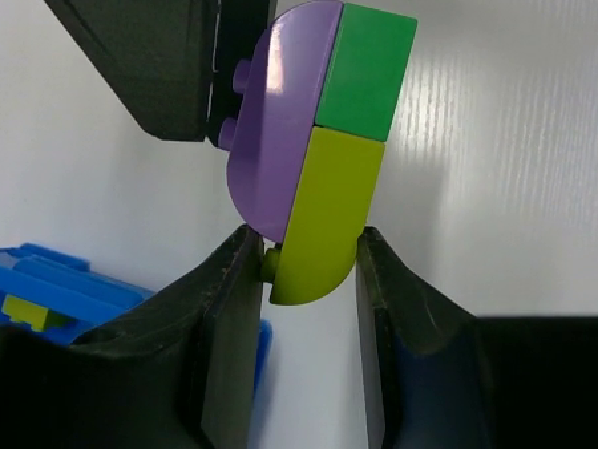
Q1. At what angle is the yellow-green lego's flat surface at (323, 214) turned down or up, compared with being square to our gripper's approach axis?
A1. up by 44 degrees

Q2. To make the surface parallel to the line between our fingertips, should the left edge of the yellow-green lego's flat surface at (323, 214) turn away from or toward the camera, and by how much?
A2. turn it away from the camera by 2 degrees

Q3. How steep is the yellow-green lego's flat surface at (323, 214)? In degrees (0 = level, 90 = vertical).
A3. 18 degrees

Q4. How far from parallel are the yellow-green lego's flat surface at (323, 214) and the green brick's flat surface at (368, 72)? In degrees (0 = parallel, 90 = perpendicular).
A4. 1 degree

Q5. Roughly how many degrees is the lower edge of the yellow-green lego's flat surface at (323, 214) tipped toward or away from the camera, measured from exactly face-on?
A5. away by 10 degrees

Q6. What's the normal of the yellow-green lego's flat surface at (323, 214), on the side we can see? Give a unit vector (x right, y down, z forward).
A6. [-0.03, 0.20, -0.98]

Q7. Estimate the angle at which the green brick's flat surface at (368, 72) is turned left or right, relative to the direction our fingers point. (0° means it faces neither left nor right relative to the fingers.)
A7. right by 2 degrees

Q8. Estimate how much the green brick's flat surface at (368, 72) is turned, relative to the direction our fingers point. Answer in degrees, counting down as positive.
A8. -45

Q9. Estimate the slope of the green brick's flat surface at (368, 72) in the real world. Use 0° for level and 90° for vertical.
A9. 17 degrees

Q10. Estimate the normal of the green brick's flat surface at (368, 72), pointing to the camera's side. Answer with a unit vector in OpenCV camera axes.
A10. [-0.03, 0.18, -0.98]

